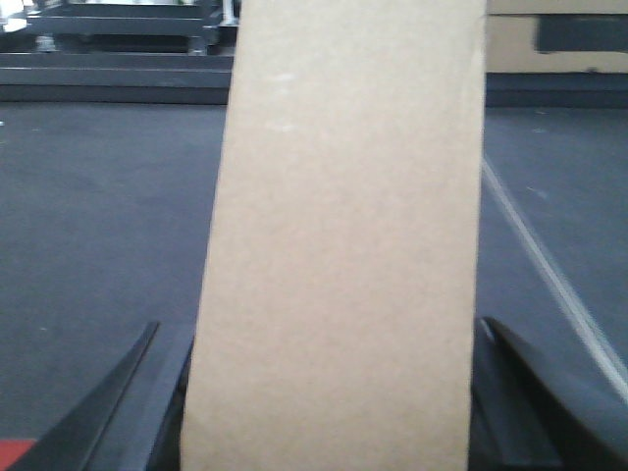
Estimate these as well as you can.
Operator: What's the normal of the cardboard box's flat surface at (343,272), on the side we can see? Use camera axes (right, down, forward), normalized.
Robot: [-0.04, -0.10, -0.99]
